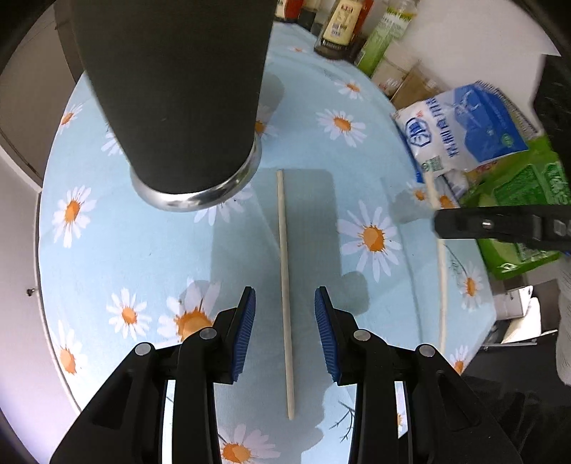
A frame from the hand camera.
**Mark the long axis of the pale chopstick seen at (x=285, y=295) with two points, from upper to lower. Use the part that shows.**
(x=280, y=169) and (x=291, y=419)

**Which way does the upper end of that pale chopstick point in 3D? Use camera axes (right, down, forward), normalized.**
[-0.04, -0.94, 0.33]

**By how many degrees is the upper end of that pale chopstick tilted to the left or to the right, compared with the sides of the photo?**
to the left by 3°

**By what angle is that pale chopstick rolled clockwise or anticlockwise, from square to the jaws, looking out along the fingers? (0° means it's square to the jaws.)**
anticlockwise by 3°

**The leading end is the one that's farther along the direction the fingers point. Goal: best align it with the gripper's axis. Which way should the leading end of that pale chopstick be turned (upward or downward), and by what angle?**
turn it downward by 57°

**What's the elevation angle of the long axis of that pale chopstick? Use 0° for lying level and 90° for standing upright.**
0°

